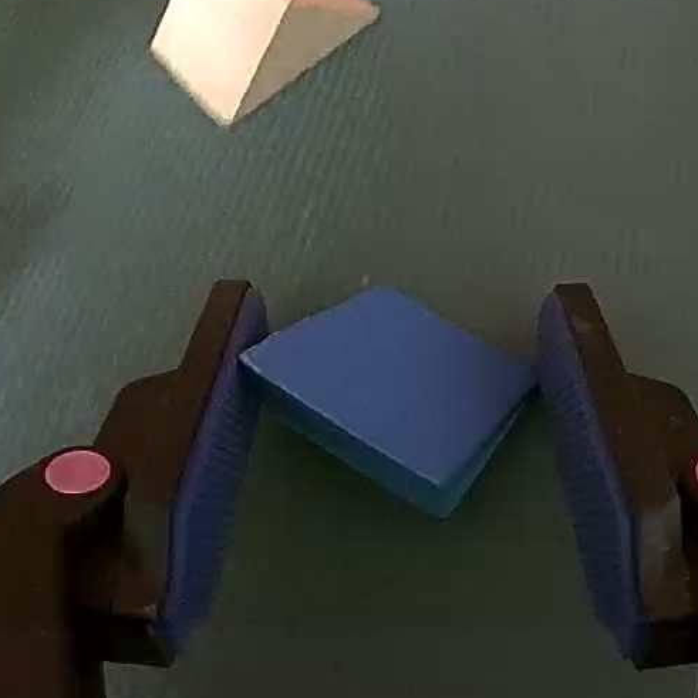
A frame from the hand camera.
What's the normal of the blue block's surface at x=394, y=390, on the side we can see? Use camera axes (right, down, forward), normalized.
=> (0.18, -0.61, -0.78)
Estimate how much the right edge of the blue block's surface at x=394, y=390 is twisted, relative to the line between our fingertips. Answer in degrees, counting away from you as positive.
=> 12
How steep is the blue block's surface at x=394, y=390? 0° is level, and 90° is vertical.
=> 24°.
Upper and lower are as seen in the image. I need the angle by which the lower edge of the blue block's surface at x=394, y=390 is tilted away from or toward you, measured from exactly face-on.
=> 36° toward.
